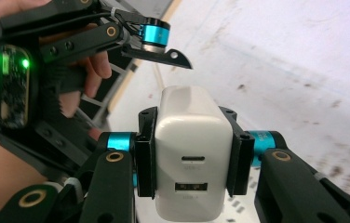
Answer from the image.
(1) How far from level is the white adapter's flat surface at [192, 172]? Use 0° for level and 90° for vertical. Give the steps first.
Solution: Normal (right, down, forward): x=0.03, y=0.29, z=-0.96
Up: x=-0.70, y=-0.35, z=-0.62
Result: 62°
